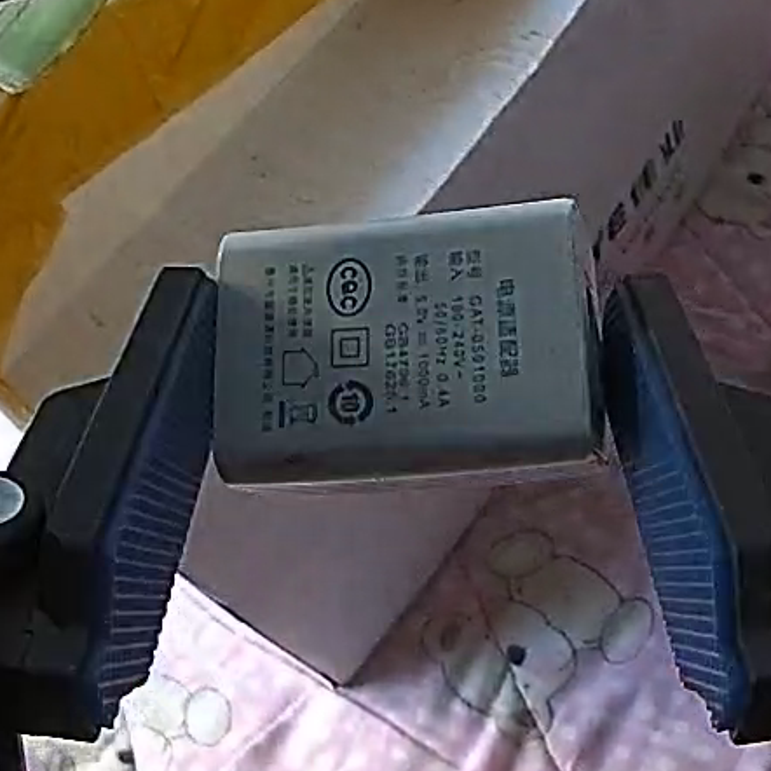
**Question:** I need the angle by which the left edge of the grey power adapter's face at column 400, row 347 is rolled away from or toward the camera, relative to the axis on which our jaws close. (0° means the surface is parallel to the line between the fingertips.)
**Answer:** 13 deg away

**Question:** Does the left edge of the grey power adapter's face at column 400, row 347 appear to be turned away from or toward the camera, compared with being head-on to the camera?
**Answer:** Away

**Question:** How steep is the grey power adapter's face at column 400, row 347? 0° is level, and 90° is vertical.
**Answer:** 22 deg

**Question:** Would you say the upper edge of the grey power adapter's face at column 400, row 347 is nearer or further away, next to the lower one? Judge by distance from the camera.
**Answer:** Further away

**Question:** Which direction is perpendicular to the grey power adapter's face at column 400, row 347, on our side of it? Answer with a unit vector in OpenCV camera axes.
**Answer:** x=-0.24, y=-0.17, z=-0.95

